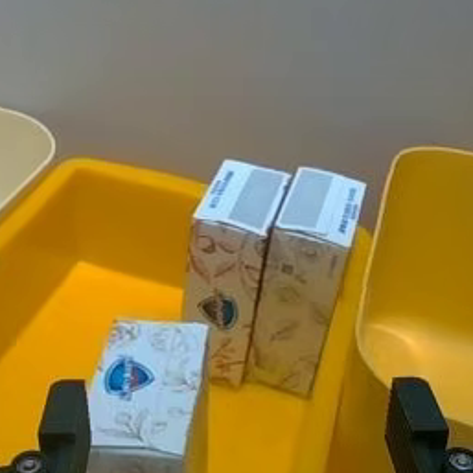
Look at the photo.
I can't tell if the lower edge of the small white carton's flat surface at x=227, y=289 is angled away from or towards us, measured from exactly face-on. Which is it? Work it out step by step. Normal (right, down, forward): (-0.25, 0.51, -0.82)
Result: Away
